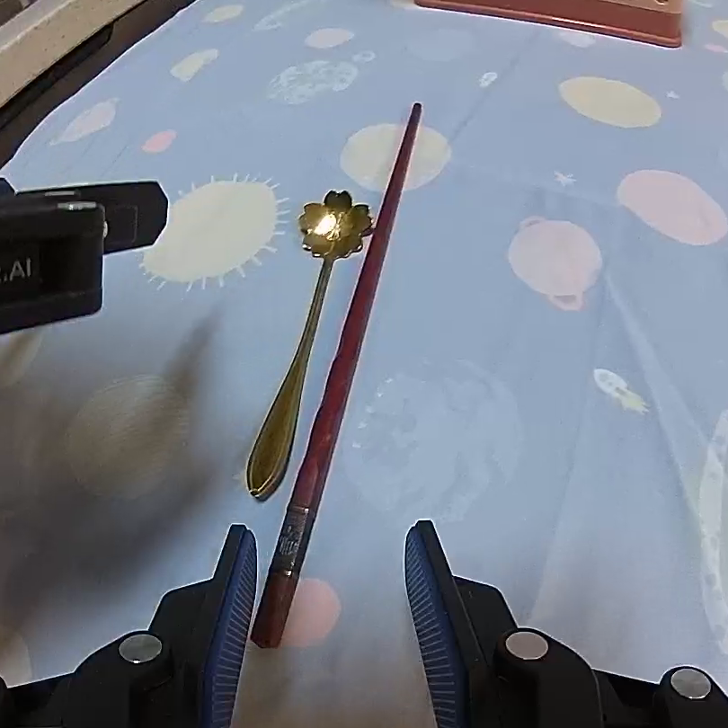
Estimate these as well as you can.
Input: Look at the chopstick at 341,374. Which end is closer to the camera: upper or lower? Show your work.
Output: Ends: lower 262,647; upper 419,103
Axis, upper to lower (right, down, forward): x=-0.22, y=0.84, z=-0.50
Result: lower
